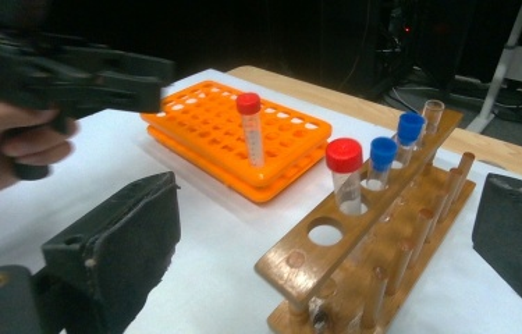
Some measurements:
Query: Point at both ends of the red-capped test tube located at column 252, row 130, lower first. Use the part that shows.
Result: column 258, row 166 and column 246, row 93
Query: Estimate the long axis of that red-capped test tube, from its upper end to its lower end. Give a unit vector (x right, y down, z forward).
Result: (0.11, 0.74, 0.66)
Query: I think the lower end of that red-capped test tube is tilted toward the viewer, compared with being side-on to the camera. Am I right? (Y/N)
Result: N
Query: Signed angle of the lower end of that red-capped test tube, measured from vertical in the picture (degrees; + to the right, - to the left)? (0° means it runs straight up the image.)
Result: 9
